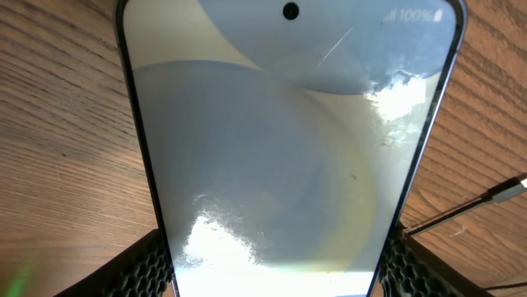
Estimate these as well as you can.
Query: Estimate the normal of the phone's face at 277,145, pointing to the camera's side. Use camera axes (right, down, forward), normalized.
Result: [-0.01, 0.46, -0.89]
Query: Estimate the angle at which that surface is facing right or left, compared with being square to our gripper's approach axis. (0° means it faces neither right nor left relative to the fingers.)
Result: 0°
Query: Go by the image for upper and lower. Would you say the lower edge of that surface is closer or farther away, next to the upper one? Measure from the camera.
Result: farther away
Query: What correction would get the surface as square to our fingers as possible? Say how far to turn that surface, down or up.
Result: turn it up by 1°
